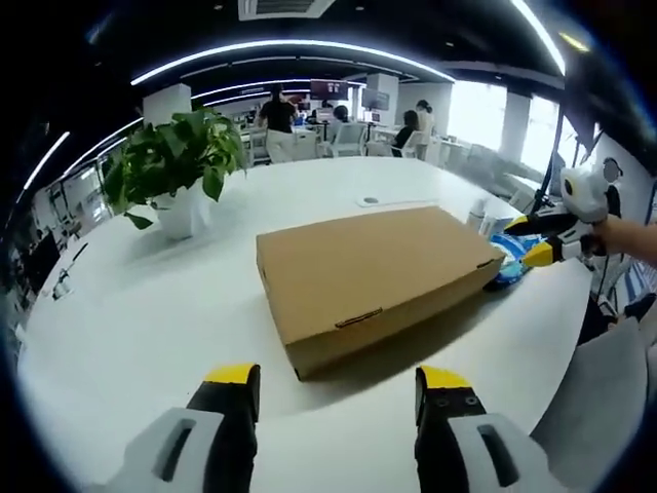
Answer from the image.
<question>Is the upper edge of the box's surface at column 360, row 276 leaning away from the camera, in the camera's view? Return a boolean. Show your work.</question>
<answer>Normal (right, down, forward): [-0.02, -0.81, -0.58]
Result: true</answer>
